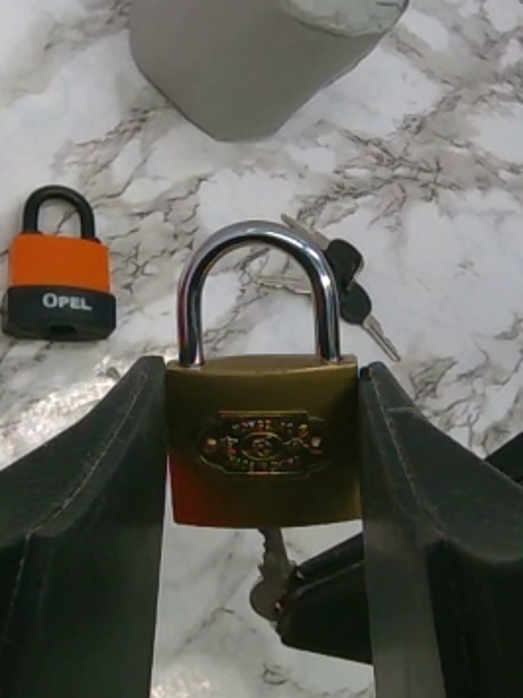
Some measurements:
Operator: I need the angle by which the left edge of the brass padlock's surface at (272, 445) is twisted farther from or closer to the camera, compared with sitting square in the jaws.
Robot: 2 deg closer to the camera
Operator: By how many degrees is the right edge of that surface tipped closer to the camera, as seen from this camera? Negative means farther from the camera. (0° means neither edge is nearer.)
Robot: 0
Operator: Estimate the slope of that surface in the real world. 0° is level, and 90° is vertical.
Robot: 42 deg
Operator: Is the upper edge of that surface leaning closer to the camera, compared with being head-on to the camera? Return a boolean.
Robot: true
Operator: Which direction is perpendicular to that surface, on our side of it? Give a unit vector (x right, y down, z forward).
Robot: x=-0.02, y=0.25, z=-0.97
